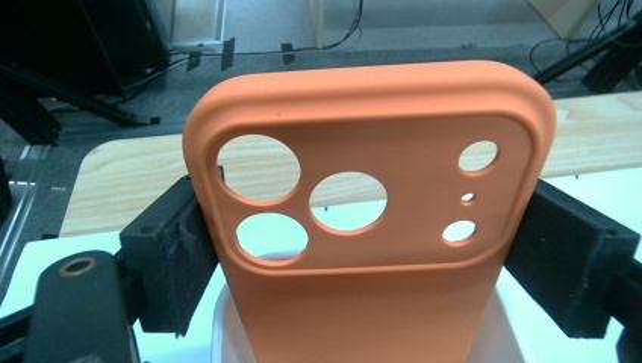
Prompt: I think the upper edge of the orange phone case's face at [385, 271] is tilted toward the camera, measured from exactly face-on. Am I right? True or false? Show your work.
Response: Normal (right, down, forward): (0.00, 0.53, -0.85)
Result: True.

